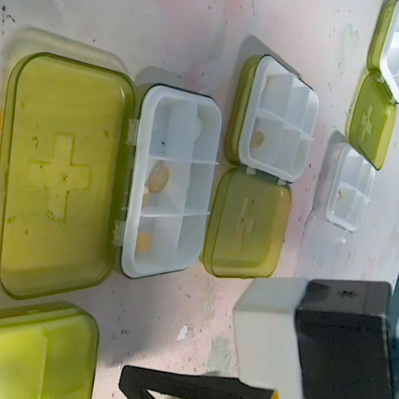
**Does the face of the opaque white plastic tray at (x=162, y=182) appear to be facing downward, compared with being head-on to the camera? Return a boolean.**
True

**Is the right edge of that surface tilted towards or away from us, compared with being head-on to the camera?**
Away from us.

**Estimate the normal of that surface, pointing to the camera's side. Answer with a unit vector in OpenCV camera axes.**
[0.74, 0.23, -0.63]

